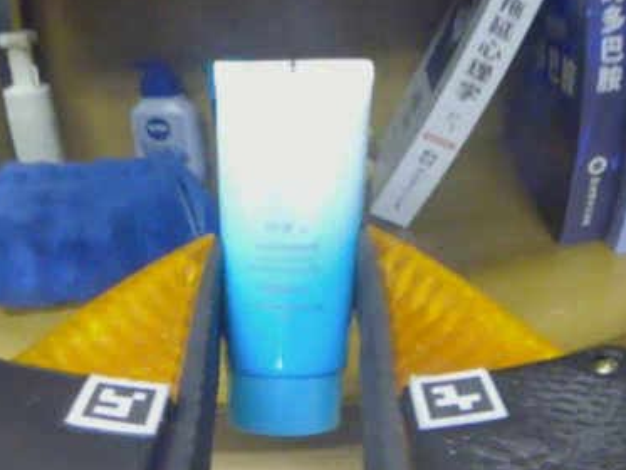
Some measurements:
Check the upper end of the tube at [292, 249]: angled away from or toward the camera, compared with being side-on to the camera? toward
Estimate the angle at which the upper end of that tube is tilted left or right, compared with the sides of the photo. right by 1 degree
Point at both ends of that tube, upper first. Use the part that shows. [296, 57] and [287, 436]
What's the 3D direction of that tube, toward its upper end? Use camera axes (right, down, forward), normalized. (0.02, -0.96, -0.26)
